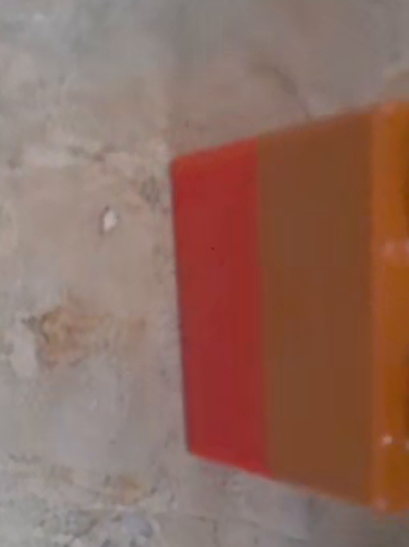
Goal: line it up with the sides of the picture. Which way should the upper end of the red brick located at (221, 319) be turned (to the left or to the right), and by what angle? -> Turn it to the right by 2 degrees.
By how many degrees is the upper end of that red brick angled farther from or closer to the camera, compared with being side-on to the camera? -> Closer to the camera by 7 degrees.
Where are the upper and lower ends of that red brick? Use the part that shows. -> (214, 145) and (228, 480)
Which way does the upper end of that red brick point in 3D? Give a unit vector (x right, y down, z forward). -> [-0.08, -0.99, -0.08]
